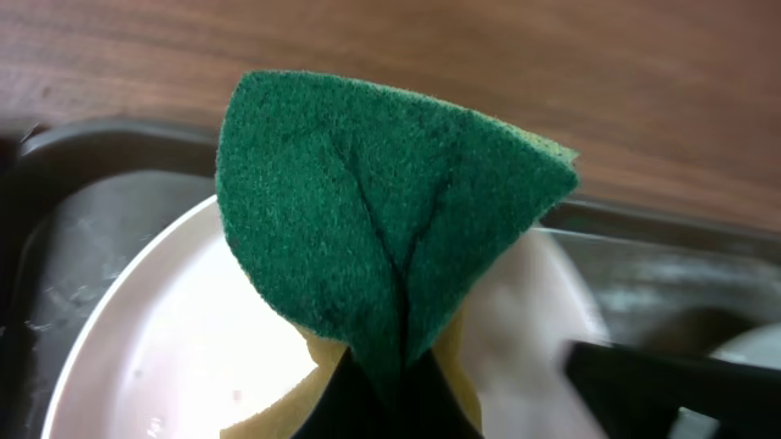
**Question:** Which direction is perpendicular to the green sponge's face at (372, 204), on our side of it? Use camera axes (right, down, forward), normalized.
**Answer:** x=-0.01, y=-0.02, z=-1.00

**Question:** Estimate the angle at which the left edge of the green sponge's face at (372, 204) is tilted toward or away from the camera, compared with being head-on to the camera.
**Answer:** 3 deg away

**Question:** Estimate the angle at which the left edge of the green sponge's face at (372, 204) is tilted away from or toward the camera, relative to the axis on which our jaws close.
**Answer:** 1 deg away

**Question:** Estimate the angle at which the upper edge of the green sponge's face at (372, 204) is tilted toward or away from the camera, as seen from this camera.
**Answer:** 3 deg away

